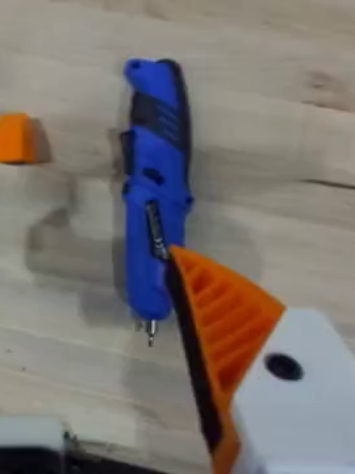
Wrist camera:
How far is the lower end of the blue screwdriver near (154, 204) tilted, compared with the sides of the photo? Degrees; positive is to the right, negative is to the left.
-3
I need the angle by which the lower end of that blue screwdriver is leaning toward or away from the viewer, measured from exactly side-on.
away from the viewer by 1 deg
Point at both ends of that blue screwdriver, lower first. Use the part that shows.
(146, 345) and (162, 58)
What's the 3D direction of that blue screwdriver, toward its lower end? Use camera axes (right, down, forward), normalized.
(-0.06, 0.99, 0.08)
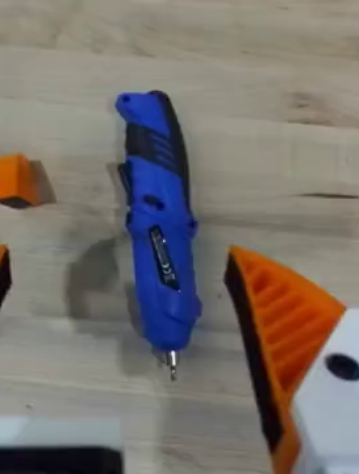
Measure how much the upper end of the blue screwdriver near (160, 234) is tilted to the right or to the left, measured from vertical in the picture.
to the left by 4 deg
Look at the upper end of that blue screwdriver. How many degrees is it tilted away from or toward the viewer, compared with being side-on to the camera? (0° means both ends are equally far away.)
away from the viewer by 3 deg
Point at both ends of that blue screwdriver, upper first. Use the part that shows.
(150, 90) and (171, 379)
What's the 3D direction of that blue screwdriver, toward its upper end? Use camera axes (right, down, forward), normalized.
(-0.07, -1.00, 0.04)
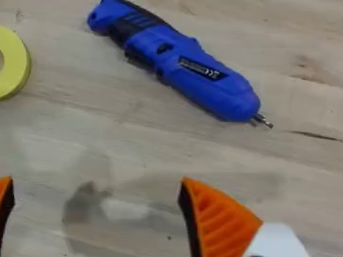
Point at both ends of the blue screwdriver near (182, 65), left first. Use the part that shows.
(96, 3) and (270, 128)
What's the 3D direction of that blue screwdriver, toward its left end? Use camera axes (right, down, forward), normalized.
(-0.79, -0.61, -0.02)
